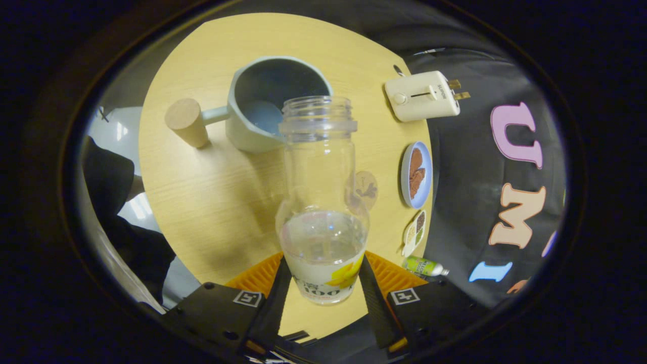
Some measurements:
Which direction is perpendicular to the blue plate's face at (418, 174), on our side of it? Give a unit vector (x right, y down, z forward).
[0.60, 0.07, -0.80]
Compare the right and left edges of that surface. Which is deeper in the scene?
Right.
